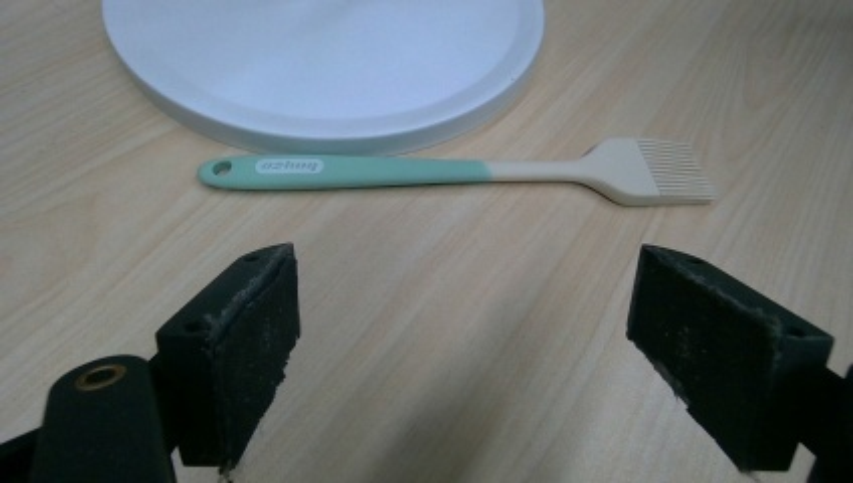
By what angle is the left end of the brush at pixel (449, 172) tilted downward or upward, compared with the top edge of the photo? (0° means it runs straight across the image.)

0°

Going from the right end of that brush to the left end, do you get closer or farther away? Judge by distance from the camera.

Closer

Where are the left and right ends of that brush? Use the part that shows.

(197, 174) and (715, 171)

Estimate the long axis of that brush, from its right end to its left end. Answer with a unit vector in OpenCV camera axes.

(-0.99, 0.03, -0.13)

